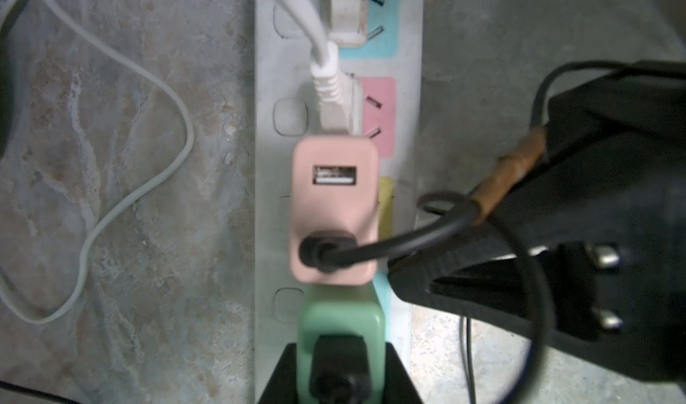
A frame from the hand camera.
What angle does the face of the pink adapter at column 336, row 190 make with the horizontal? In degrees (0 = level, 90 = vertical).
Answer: 2 deg
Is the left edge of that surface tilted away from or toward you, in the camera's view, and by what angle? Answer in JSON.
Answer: {"direction": "away", "degrees": 2}
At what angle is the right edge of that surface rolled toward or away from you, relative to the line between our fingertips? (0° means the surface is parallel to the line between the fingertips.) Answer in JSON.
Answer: {"direction": "toward", "degrees": 1}
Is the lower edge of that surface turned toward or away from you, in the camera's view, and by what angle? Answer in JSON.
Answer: {"direction": "toward", "degrees": 4}
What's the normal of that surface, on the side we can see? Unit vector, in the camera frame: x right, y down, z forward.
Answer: x=-0.01, y=-0.02, z=-1.00
